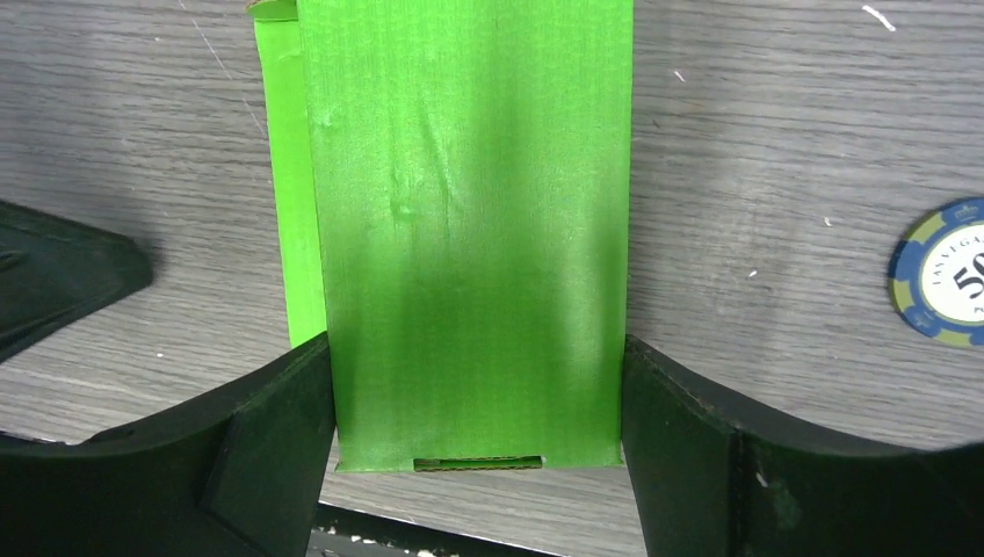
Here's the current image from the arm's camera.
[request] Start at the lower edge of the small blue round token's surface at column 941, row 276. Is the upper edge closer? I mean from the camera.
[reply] yes
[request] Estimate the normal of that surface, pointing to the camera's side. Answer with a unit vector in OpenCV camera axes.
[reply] x=-0.17, y=0.18, z=-0.97
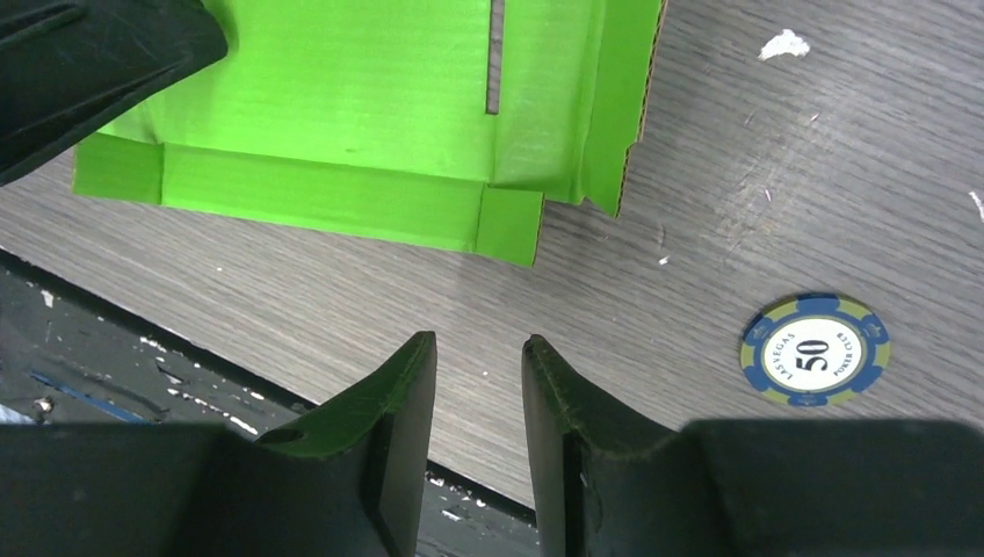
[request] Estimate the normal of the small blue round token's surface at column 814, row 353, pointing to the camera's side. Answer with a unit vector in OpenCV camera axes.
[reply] x=-0.25, y=0.42, z=-0.87
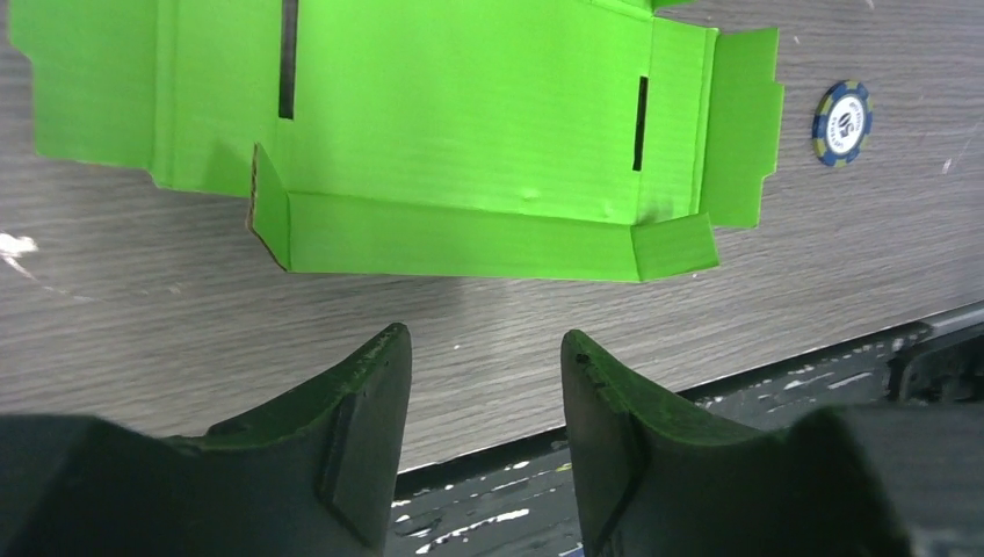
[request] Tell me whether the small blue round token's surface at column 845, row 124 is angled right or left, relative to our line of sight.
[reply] right
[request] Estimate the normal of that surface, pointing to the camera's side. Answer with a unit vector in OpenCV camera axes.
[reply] x=0.40, y=0.23, z=-0.89
